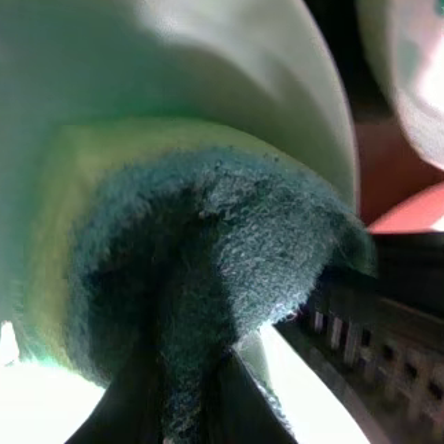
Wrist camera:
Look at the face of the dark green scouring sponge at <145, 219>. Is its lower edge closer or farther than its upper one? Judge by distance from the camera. Farther.
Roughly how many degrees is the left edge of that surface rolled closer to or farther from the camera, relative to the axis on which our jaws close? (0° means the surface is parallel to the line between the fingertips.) Closer to the camera by 13 deg.
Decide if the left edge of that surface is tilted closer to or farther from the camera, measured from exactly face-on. Closer to the camera.
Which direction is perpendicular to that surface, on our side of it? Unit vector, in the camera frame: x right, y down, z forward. (0.31, 0.36, -0.88)
